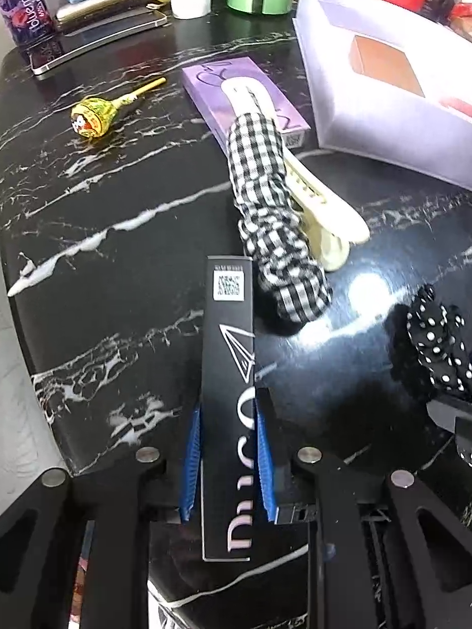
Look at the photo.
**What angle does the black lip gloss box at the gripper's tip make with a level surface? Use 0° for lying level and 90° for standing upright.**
1°.

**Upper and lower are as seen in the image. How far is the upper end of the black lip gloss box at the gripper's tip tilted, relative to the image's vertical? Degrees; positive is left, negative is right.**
-1

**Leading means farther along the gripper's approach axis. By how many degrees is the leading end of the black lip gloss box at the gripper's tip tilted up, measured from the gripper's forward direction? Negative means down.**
61

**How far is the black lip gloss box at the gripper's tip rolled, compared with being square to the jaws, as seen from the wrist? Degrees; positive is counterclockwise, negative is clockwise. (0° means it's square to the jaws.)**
-1

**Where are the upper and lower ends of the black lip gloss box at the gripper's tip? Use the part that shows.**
(230, 256) and (224, 561)

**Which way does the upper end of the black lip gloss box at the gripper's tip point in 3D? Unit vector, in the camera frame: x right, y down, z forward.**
[0.01, -0.97, 0.25]

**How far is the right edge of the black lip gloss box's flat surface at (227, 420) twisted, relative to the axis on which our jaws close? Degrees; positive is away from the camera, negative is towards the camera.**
0

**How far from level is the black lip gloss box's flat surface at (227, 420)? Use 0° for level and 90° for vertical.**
1°.

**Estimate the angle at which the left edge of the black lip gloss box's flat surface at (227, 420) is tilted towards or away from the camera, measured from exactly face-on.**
Towards the camera by 1°.

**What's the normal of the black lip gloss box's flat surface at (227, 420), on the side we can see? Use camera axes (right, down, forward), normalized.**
[0.05, -0.25, -0.97]

